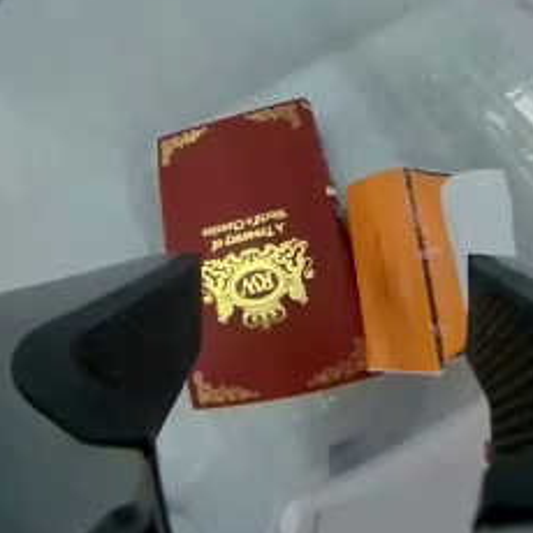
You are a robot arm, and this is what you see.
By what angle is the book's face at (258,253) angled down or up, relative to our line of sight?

up by 3 degrees

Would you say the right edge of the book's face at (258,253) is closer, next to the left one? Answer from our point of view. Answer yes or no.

yes

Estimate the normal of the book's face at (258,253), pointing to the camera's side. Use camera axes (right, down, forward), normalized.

(-0.25, -0.01, -0.97)

